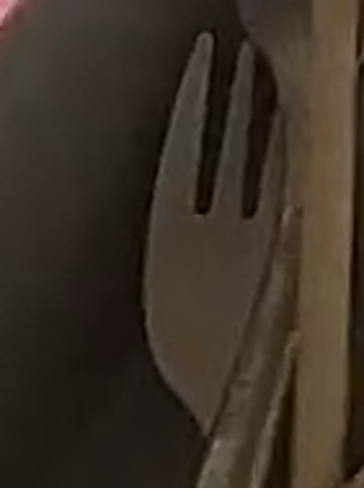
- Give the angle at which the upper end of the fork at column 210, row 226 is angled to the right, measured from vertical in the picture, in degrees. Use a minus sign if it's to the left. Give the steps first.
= Ends: upper column 235, row 33; lower column 186, row 420
Result: 7
